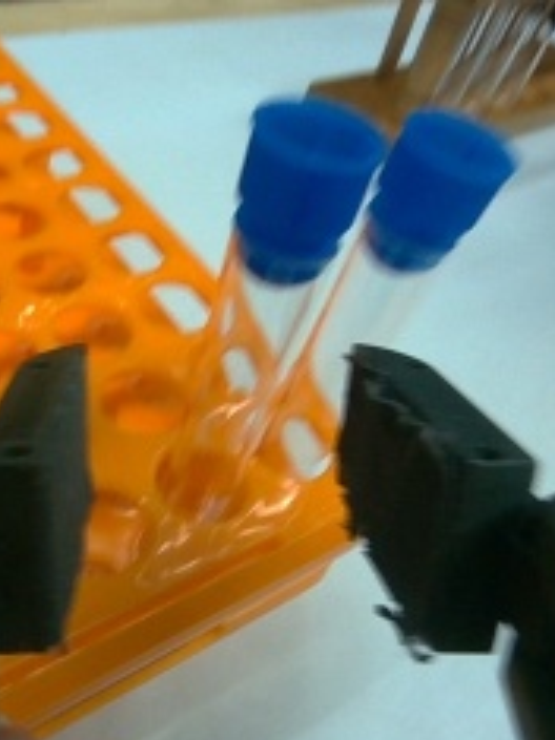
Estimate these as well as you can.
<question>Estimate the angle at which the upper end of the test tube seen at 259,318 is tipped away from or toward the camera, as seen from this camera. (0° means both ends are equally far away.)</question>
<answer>50 degrees toward.</answer>
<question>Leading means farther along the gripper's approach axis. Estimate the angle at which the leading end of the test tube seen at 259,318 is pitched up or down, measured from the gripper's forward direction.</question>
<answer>55 degrees down.</answer>
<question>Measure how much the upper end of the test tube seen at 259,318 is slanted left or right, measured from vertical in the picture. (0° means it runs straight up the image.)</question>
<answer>19 degrees right.</answer>
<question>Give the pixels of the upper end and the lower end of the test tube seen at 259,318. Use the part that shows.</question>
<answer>333,104 and 191,516</answer>
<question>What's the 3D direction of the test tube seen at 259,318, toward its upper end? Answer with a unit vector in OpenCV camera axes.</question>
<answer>x=0.25, y=-0.62, z=-0.75</answer>
